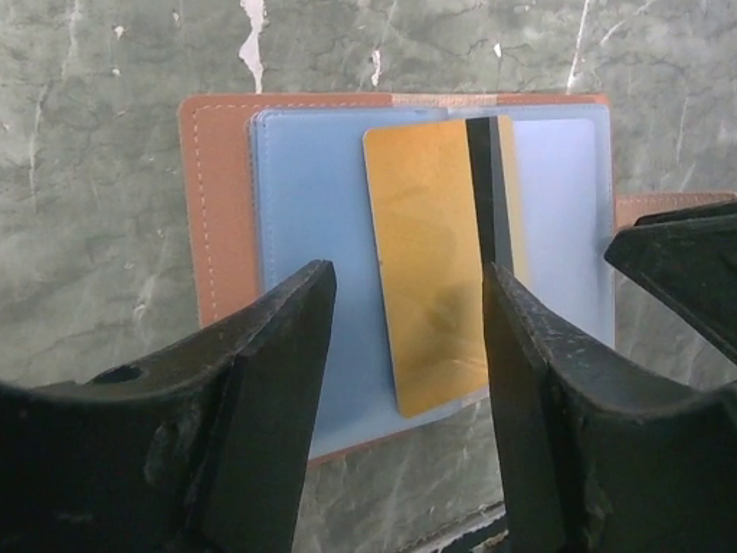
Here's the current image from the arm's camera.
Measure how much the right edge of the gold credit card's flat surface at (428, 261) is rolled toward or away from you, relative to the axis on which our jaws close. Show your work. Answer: Normal (right, down, forward): x=0.37, y=0.17, z=-0.91
Line between the fingertips: x=0.99, y=0.01, z=-0.13
Result: Away by 29 degrees
